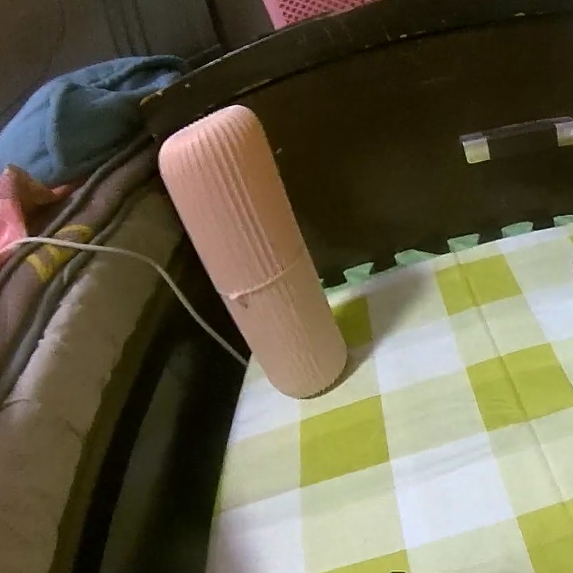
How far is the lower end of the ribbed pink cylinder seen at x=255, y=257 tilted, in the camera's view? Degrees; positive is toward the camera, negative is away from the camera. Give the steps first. Ends: lower x=325, y=393; upper x=195, y=121
Axis, upper to lower (right, down, forward): [0.41, 0.80, 0.45]
Result: -24
